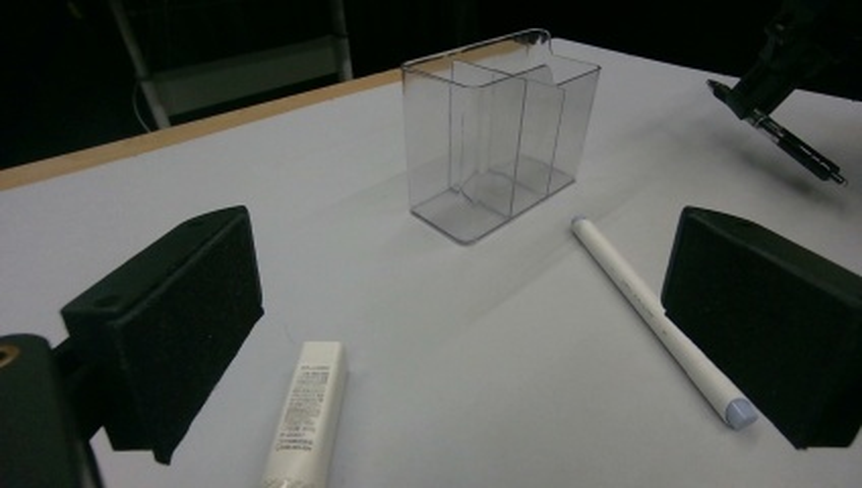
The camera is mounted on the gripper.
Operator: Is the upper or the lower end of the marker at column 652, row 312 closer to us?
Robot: the lower end
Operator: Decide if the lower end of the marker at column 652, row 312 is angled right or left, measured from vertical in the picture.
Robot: right
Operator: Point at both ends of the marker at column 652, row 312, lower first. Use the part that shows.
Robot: column 746, row 426 and column 576, row 218
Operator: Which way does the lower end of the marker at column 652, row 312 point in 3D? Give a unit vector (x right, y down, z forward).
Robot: [0.21, 0.61, -0.77]
